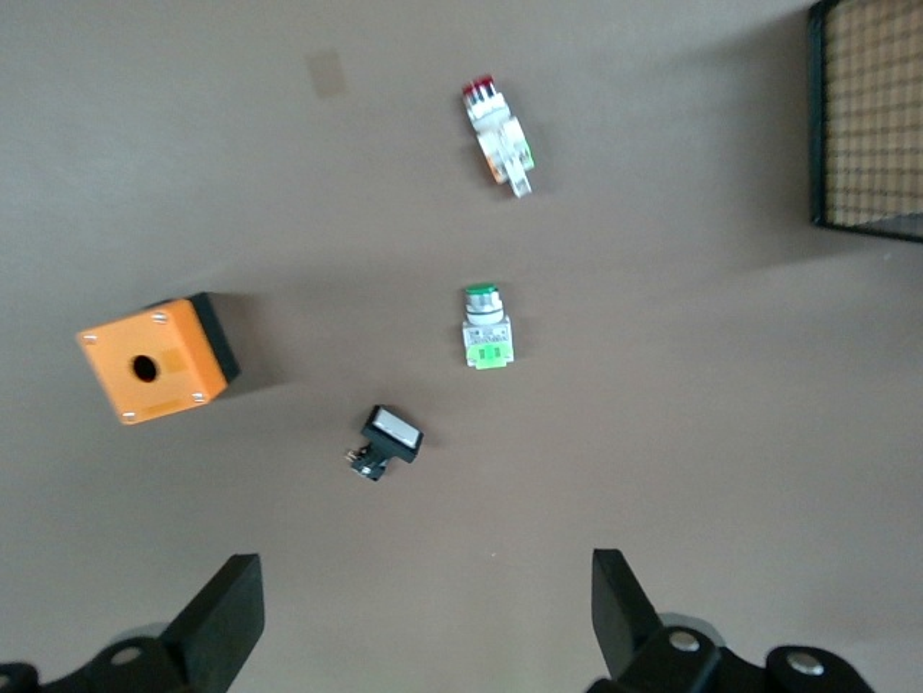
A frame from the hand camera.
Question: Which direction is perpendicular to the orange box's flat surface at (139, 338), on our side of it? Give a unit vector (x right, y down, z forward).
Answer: (0.00, 0.30, -0.95)

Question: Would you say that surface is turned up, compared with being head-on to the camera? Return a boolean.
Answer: false

